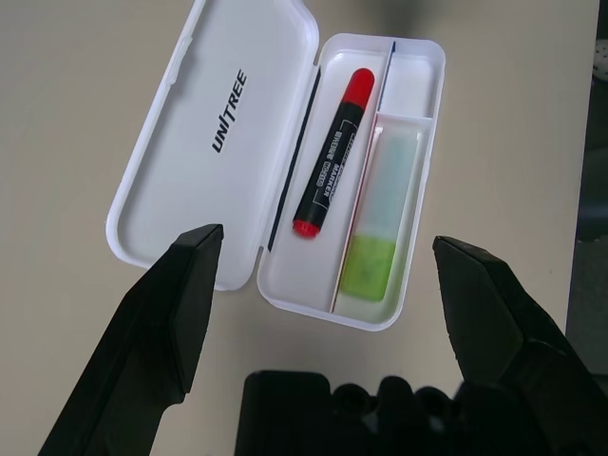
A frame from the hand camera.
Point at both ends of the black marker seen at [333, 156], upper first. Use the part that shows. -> [368, 69] and [301, 235]
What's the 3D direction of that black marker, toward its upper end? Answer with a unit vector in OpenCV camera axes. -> [0.36, -0.89, 0.27]
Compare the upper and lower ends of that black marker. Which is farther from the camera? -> the upper end
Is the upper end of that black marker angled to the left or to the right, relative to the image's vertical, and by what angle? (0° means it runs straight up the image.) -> 22° to the right
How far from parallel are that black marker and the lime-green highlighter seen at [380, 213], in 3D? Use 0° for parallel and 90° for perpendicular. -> 7°
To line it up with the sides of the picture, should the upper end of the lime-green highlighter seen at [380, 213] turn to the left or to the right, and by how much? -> turn it 13° to the left
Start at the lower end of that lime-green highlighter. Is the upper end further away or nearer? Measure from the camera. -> further away
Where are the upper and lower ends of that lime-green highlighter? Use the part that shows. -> [401, 126] and [360, 297]
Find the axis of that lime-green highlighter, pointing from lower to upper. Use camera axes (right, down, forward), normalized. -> [0.28, -0.89, 0.37]
